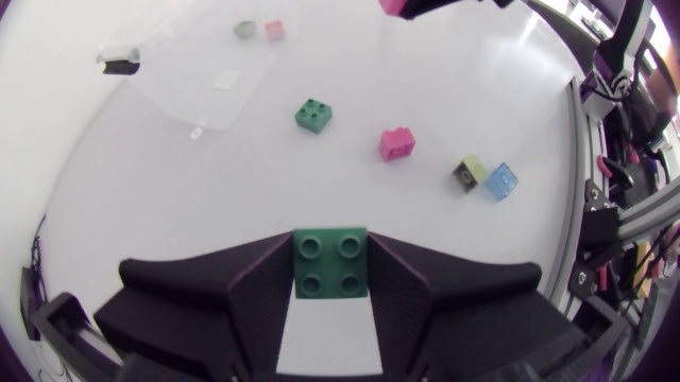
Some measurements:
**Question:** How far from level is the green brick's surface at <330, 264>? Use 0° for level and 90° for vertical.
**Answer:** 14 deg

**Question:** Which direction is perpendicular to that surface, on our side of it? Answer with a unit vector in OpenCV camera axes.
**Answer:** (0.02, -0.10, -0.99)

